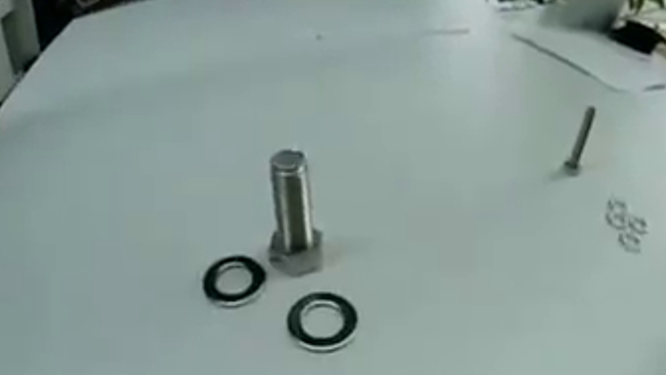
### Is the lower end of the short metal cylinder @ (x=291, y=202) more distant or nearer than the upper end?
more distant

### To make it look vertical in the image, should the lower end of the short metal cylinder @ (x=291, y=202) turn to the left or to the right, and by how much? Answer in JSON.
{"turn": "left", "degrees": 5}

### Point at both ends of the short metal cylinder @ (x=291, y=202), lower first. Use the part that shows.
(x=296, y=254) and (x=287, y=151)

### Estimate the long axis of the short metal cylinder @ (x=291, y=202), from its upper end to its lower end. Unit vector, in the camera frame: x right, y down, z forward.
[0.01, 0.79, 0.61]

